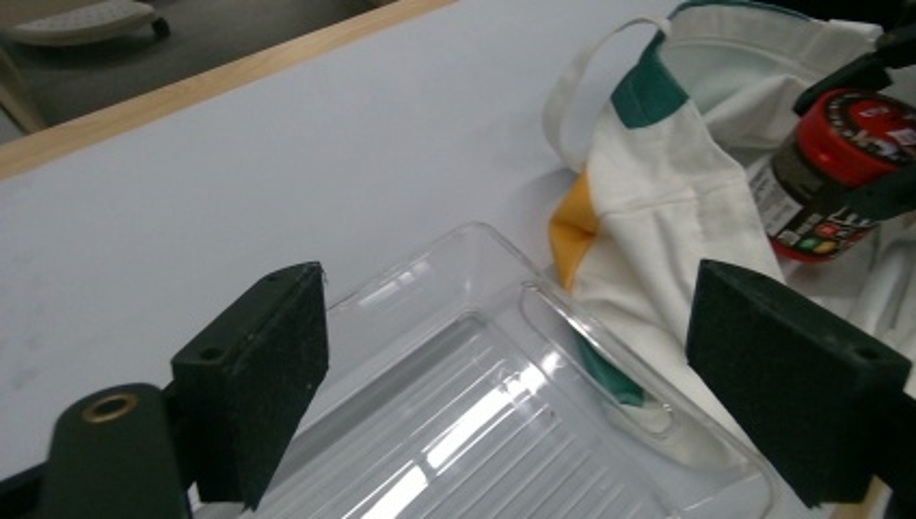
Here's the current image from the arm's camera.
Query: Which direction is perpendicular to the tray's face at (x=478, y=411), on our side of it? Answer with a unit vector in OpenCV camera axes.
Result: [0.01, -0.61, -0.79]
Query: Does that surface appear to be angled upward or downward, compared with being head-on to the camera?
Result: Upward
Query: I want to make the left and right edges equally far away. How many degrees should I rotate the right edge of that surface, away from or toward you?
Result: Turn it 3 degrees toward me
